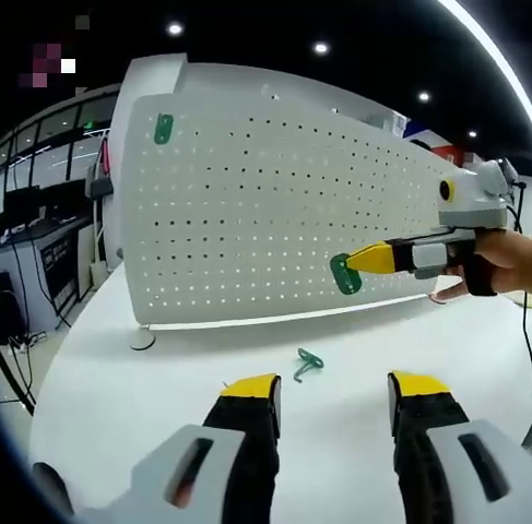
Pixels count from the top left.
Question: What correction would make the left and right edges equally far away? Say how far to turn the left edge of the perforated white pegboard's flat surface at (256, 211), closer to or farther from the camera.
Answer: turn it farther from the camera by 10 deg

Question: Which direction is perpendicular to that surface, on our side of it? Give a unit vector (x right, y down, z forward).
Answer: x=0.22, y=0.32, z=-0.92

